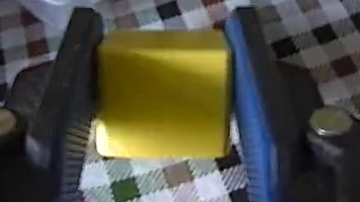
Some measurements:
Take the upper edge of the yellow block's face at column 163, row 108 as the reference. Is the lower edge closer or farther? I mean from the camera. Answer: farther
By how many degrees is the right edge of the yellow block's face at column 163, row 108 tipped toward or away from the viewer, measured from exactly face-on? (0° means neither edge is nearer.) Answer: toward by 6°
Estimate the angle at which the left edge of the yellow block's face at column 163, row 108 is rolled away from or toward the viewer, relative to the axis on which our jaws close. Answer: away by 6°
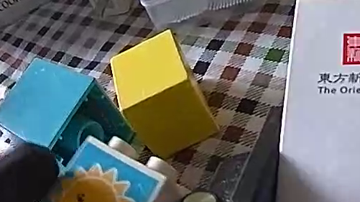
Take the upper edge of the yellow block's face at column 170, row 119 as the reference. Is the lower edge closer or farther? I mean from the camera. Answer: farther
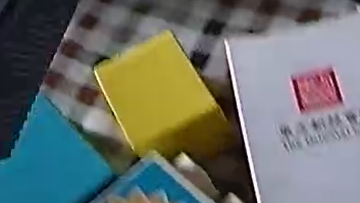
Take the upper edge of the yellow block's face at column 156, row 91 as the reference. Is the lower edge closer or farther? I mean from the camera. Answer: closer
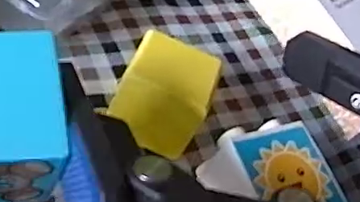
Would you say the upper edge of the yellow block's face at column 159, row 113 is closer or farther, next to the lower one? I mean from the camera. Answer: closer
